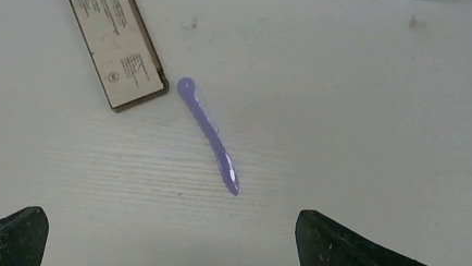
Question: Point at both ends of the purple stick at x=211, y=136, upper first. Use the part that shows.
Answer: x=181, y=78 and x=240, y=193

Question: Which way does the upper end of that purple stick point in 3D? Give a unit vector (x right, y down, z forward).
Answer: [-0.47, -0.88, 0.12]

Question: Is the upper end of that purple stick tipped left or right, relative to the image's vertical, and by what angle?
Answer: Left by 28 degrees.

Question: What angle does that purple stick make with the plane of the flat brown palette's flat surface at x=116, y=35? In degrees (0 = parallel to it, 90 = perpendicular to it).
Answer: 0 degrees.

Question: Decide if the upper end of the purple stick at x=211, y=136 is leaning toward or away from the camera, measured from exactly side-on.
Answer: Away from the camera.

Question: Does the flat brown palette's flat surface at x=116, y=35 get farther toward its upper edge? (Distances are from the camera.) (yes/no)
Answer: Yes.

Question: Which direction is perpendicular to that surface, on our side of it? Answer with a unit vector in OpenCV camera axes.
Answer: [0.11, -0.19, -0.98]

